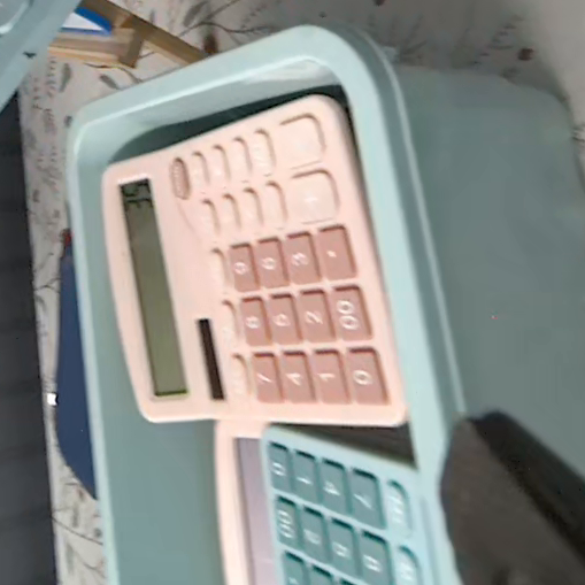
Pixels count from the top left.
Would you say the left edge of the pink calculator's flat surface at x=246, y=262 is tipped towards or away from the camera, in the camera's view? Away from the camera
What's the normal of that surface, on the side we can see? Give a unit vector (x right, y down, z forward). x=-0.64, y=0.16, z=-0.75
